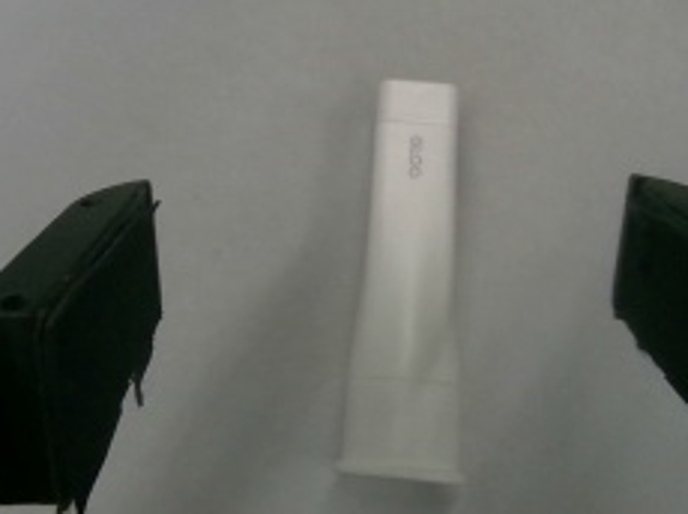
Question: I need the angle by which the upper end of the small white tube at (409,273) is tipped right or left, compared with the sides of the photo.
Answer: right by 2°

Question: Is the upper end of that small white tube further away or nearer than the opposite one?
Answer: further away

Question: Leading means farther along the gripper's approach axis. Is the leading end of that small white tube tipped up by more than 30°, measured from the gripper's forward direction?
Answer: yes

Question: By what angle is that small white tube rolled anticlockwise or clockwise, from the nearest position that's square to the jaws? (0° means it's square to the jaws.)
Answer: clockwise by 6°

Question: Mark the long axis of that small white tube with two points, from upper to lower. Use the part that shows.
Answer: (417,83) and (400,478)

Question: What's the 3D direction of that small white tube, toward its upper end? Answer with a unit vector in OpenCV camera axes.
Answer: (0.08, -0.97, 0.22)

